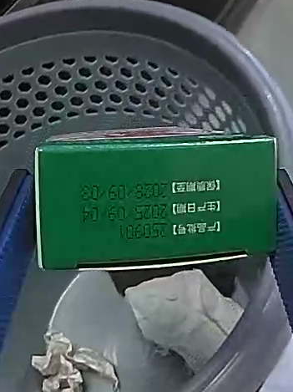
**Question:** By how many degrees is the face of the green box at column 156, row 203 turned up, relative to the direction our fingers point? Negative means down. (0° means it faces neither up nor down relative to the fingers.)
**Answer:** 22

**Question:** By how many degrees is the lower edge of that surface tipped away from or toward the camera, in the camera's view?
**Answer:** Away by 8°.

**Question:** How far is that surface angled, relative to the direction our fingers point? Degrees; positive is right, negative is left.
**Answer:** 6

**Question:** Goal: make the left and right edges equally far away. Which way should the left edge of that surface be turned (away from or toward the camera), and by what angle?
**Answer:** Turn it away from the camera by 7°.

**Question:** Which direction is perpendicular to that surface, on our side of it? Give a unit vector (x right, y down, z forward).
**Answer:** (0.09, 0.12, -0.99)

